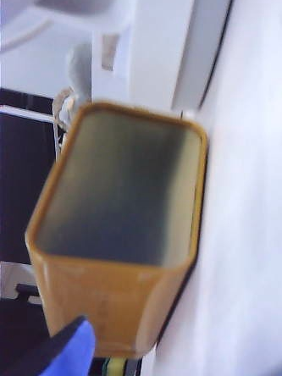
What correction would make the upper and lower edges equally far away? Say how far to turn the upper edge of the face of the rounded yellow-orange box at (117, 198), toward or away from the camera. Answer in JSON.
{"turn": "toward", "degrees": 32}

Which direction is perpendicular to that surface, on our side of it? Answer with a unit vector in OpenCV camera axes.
x=0.09, y=-0.55, z=-0.83

